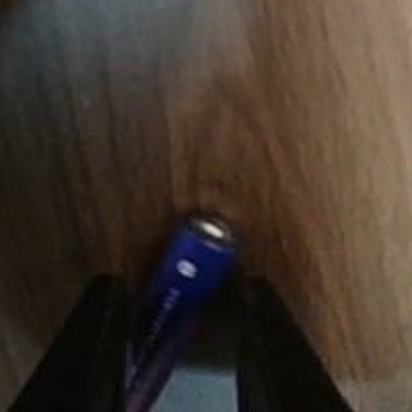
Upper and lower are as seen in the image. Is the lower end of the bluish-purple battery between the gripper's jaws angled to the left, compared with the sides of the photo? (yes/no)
Yes
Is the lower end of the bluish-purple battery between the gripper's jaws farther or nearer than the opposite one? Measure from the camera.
Farther
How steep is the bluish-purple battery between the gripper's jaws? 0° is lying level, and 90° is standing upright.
1°
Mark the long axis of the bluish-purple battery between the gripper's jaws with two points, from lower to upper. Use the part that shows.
[128, 411] and [213, 216]
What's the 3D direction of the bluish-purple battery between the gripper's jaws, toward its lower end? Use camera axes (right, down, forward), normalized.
[-0.34, 0.86, 0.37]
